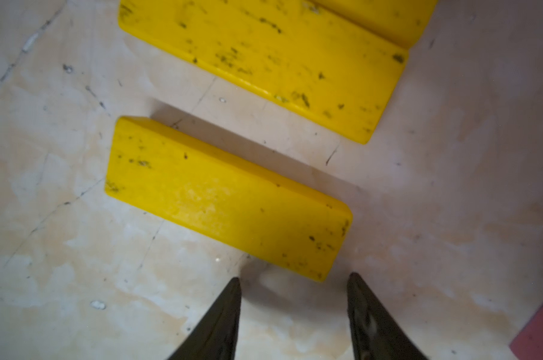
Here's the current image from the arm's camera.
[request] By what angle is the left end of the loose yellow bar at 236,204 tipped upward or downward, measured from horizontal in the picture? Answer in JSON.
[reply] {"direction": "up", "degrees": 24}
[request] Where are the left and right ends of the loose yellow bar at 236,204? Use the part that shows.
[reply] 102,145 and 343,251
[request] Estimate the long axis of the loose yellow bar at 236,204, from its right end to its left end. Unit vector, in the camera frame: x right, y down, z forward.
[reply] (-0.92, -0.39, 0.00)
